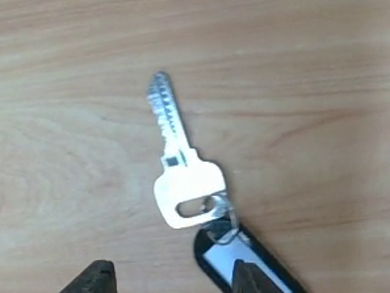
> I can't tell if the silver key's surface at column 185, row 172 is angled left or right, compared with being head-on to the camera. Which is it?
left
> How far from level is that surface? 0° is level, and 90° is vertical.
1°
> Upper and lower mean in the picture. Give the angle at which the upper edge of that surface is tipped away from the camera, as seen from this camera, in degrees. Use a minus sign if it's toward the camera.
-8
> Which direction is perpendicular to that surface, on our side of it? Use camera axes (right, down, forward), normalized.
[-0.27, 0.08, -0.96]
